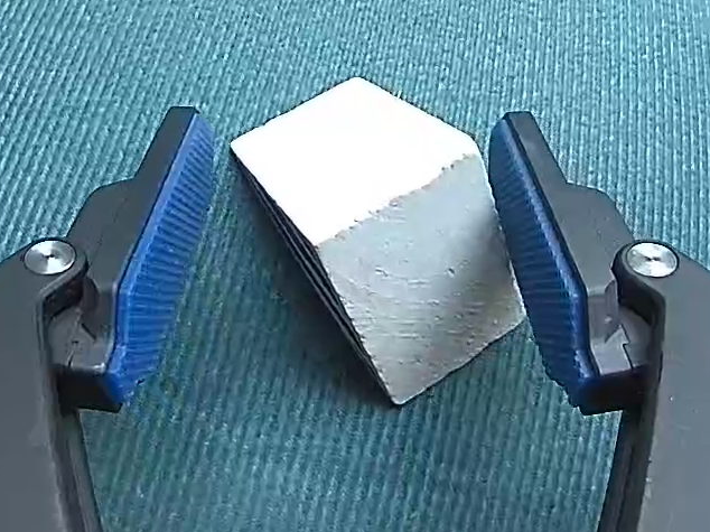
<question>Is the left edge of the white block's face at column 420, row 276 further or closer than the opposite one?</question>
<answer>Closer.</answer>
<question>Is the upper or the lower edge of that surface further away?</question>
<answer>Lower.</answer>
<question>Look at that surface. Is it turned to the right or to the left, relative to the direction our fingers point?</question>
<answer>Right.</answer>
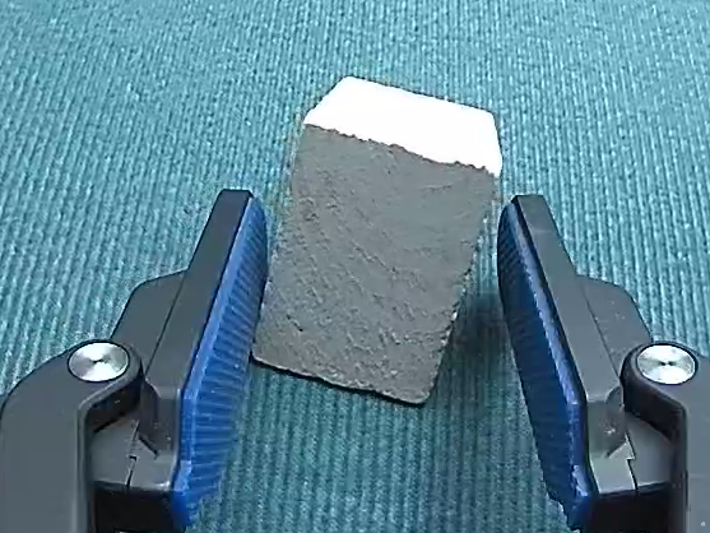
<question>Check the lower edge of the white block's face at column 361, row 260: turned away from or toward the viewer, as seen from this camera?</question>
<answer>Away.</answer>
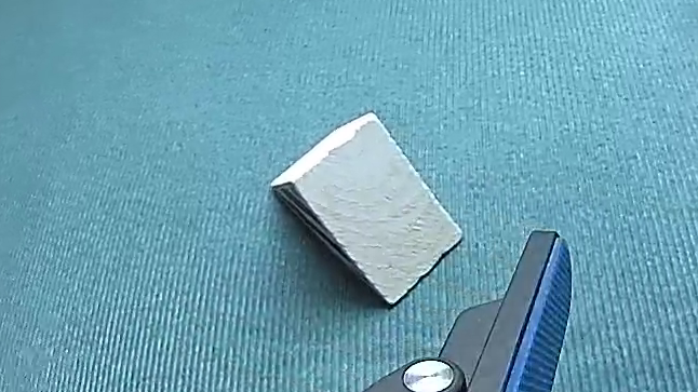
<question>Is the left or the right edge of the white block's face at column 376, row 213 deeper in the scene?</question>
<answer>Right.</answer>
